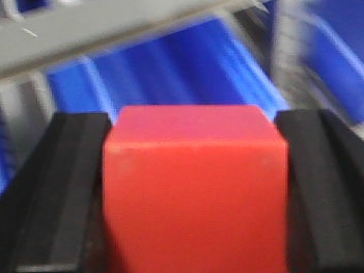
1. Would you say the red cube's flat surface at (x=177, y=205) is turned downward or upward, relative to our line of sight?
downward
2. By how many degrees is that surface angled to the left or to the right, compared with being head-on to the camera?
3 deg to the right
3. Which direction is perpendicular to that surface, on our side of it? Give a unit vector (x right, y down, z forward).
[0.06, 0.43, -0.90]
